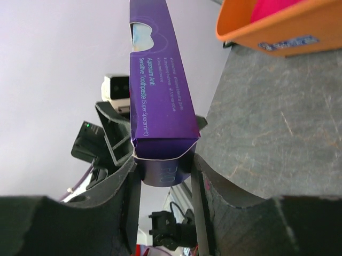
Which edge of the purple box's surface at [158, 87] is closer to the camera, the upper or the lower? the lower edge
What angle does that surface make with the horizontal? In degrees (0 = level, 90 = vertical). 70°
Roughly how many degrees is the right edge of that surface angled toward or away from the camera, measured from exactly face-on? away from the camera by 2°
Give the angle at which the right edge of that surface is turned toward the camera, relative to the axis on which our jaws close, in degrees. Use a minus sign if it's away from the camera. -4
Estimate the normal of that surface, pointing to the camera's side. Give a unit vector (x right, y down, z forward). x=0.07, y=-0.62, z=-0.78
